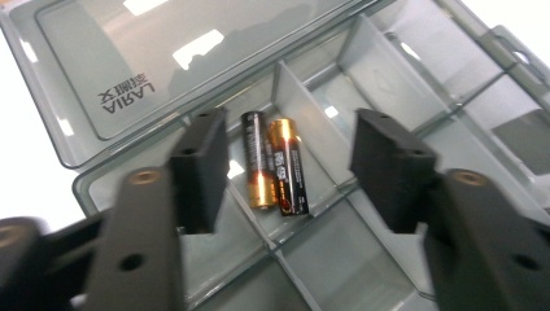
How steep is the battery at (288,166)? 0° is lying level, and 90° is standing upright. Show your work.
Ends: lower (295,214); upper (281,119)
Axis, upper to lower (right, down, forward): (0.13, 0.96, -0.26)
Up: (0.08, -0.26, -0.96)
Result: 0 deg

